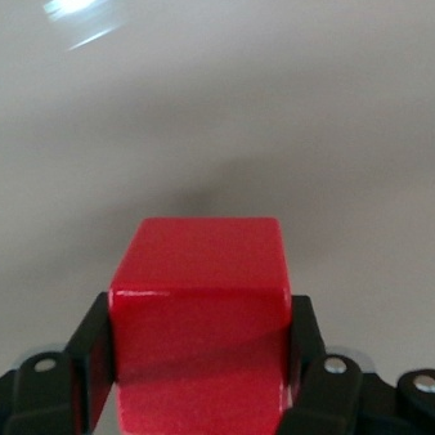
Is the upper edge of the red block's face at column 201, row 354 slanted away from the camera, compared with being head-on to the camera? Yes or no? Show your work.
Normal (right, down, forward): [-0.06, 0.38, -0.92]
Result: No
